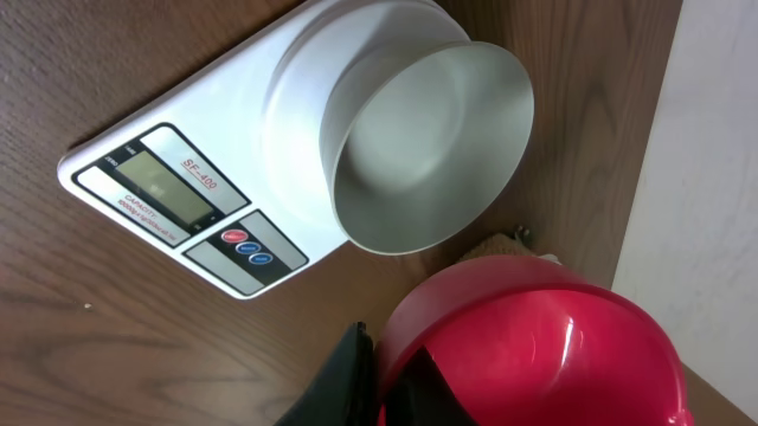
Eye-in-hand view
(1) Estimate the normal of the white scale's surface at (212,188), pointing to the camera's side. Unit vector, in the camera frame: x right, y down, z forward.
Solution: [0.38, 0.65, -0.66]
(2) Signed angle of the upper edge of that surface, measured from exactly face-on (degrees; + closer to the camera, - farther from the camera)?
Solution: 37
